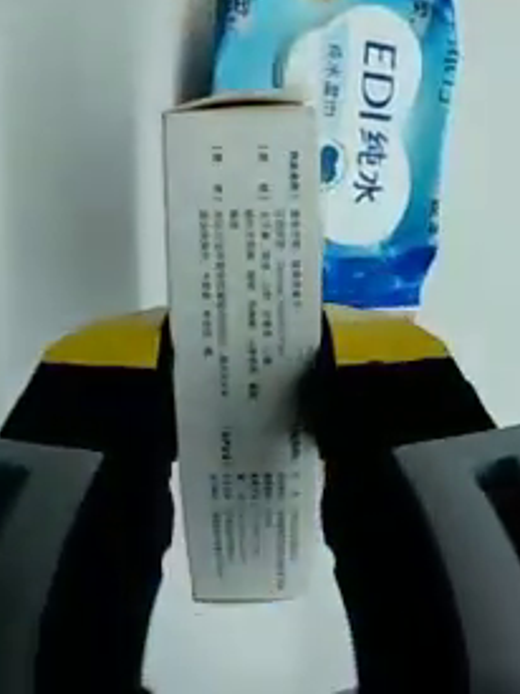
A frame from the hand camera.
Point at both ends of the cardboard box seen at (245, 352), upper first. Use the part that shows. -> (230, 97) and (262, 600)
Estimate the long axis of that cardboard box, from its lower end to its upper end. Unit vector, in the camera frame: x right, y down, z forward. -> (-0.06, -0.96, -0.27)
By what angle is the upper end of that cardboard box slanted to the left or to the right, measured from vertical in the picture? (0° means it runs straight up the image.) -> 4° left
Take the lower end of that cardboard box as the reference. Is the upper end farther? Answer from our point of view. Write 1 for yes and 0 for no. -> 0
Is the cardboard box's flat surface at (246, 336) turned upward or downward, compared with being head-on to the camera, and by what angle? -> 12° down
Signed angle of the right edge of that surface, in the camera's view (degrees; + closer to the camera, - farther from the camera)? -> -5
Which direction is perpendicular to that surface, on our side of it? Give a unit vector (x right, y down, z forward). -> (0.12, 0.23, -0.97)
